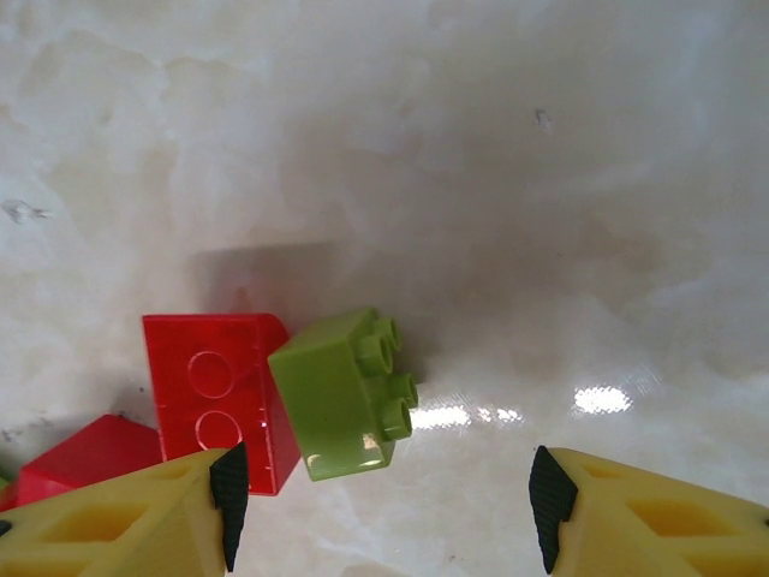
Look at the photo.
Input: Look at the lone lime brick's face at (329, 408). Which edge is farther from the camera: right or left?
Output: Left
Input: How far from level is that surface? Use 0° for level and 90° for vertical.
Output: 0°
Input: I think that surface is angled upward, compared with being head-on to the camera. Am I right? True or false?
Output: False
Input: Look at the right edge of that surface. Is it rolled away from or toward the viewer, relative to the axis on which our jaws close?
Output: Toward
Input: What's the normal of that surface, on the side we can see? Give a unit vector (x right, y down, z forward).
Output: (-0.17, 0.18, -0.97)
